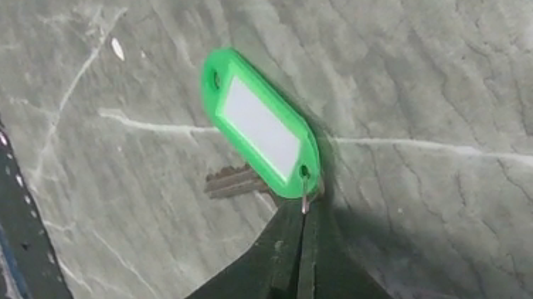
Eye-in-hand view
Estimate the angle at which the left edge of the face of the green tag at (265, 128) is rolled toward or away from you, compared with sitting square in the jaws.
Away from me by 41°

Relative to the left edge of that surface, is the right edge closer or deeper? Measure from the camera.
Closer

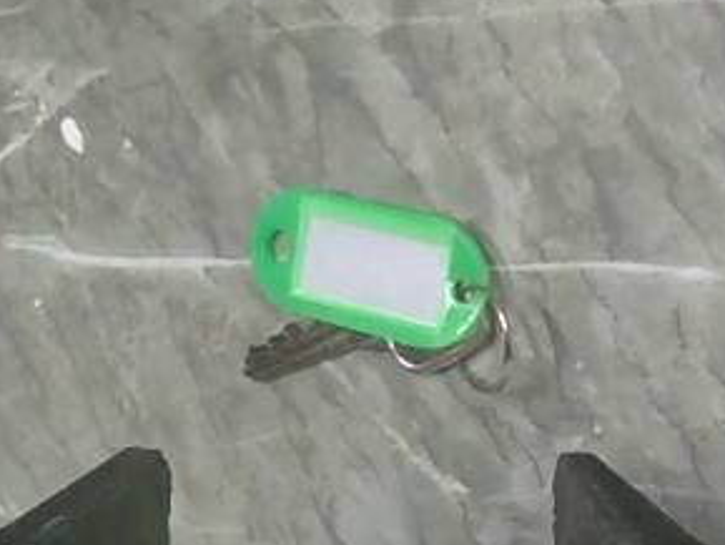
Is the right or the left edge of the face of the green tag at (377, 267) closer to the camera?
The right edge

